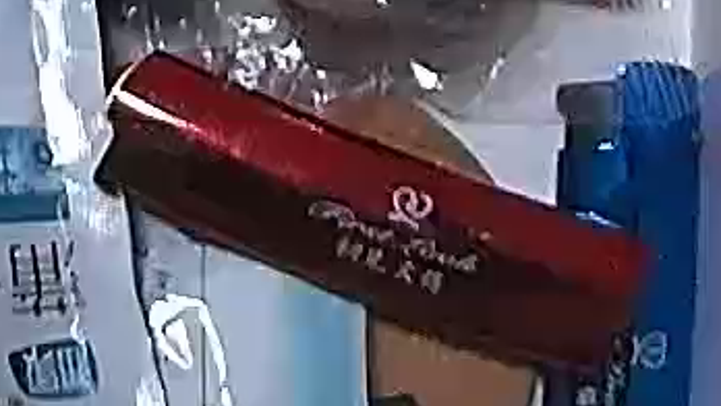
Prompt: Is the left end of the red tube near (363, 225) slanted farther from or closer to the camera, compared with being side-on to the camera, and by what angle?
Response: 7° closer

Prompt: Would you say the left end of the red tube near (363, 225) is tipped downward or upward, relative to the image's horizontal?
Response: up

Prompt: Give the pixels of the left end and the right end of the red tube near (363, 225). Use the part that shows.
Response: (104, 106) and (629, 322)

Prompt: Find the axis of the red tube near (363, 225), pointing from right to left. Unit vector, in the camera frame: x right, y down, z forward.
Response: [-0.90, -0.42, -0.11]

